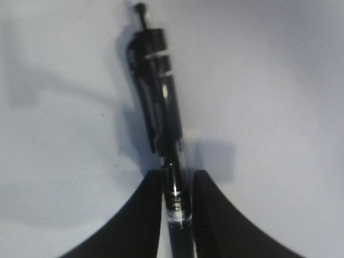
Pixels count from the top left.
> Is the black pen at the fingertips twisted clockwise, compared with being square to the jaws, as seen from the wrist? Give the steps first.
Ends: upper column 139, row 3; lower column 188, row 257
Axis, lower to upper (right, down, forward): x=-0.18, y=-0.95, z=-0.26
Fingers: x=0.01, y=-0.39, z=0.92
Result: no
